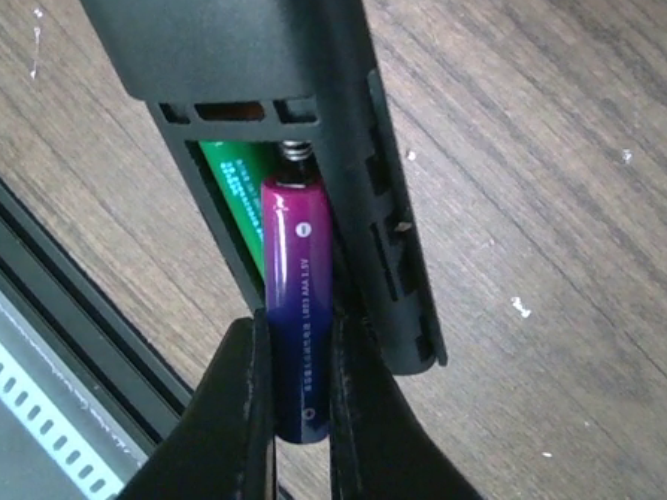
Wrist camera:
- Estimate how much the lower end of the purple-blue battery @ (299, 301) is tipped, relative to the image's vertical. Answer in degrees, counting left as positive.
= -1
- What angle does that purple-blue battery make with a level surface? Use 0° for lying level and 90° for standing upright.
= 3°
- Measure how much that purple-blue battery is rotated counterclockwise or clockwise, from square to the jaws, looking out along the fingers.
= 0°
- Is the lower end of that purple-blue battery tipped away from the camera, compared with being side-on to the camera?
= yep
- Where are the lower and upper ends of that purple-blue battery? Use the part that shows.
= (302, 442) and (297, 175)
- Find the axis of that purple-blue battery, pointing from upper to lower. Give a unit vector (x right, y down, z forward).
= (0.00, 0.92, 0.40)
